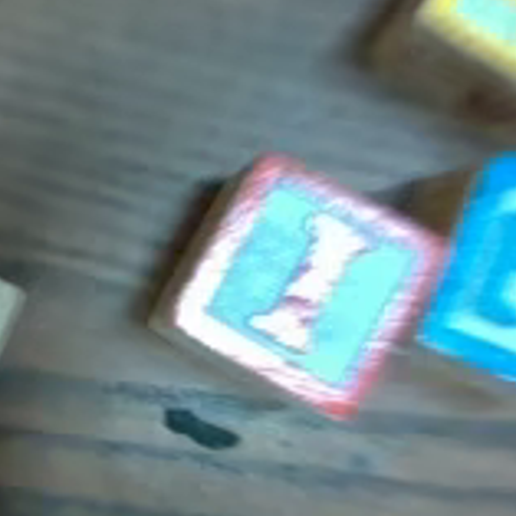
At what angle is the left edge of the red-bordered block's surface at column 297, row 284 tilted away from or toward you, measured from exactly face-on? Toward me by 12°
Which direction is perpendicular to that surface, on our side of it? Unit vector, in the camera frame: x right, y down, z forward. (0.17, -0.08, -0.98)
